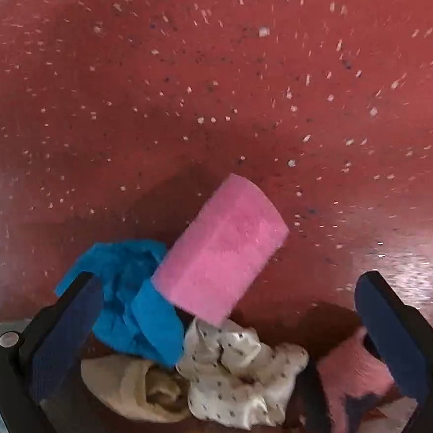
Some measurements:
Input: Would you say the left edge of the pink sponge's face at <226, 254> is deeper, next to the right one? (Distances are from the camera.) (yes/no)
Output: No
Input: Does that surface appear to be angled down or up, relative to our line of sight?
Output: Down
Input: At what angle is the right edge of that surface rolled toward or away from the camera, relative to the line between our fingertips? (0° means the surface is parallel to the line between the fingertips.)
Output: 29 deg away
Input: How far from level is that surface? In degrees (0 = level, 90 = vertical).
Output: 38 deg
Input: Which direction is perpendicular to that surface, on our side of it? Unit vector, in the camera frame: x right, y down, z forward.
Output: (0.47, 0.22, -0.86)
